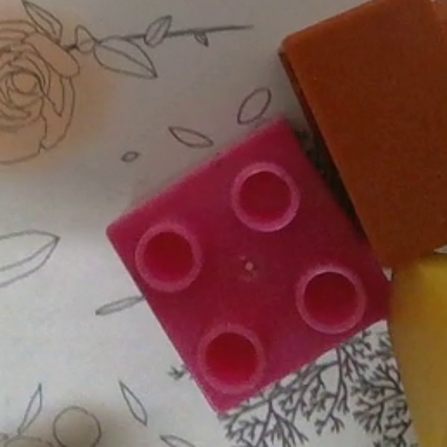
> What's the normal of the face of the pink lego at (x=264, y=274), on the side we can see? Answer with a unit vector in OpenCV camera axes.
[-0.10, 0.30, -0.95]
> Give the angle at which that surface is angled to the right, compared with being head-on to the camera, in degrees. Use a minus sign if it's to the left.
-3
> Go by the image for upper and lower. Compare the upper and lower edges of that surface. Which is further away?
lower
